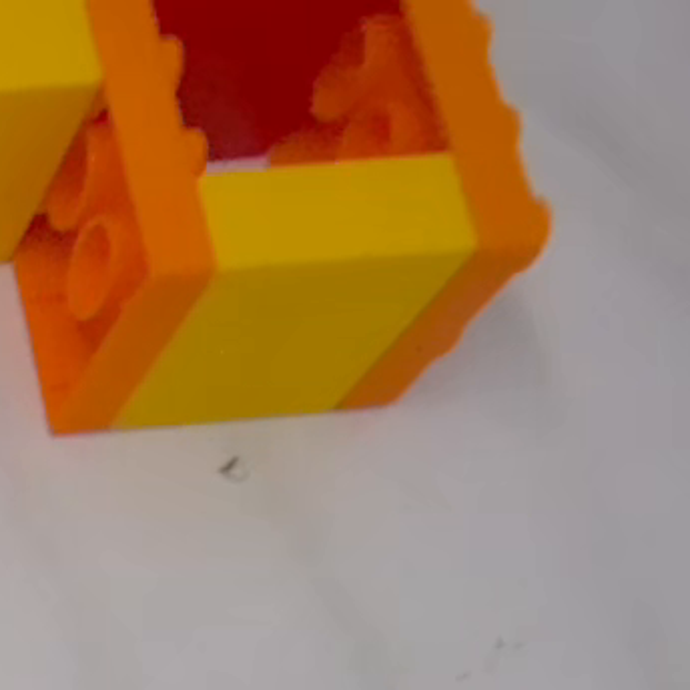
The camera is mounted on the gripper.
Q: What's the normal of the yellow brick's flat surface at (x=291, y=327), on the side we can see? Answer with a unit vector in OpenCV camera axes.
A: (0.32, 0.78, -0.54)
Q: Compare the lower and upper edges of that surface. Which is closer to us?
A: upper
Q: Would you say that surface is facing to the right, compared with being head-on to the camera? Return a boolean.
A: true
